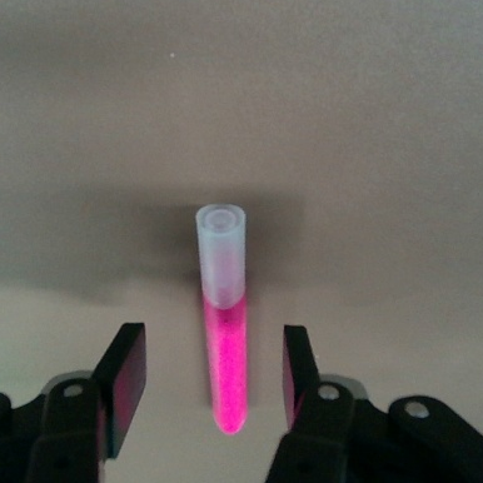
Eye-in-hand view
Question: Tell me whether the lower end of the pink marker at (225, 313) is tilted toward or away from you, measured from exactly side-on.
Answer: Away from me.

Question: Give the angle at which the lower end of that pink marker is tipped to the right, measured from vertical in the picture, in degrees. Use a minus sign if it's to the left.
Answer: 3

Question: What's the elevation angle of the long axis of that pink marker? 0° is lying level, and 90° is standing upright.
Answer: 0 degrees.

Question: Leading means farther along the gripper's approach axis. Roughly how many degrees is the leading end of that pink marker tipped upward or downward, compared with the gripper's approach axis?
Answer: Downward by 57 degrees.

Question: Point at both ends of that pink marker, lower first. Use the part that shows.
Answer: (231, 433) and (220, 204)

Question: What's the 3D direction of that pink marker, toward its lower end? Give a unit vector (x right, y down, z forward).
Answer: [0.01, 0.72, 0.70]

